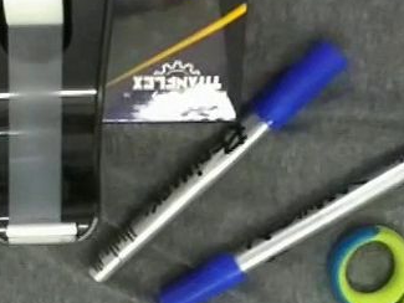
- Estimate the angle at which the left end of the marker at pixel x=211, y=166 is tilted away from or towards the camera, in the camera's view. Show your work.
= Ends: left x=92, y=277; right x=337, y=48
Axis, right to left (right, down, forward): x=-0.71, y=0.68, z=0.19
Result: away from the camera by 12 degrees
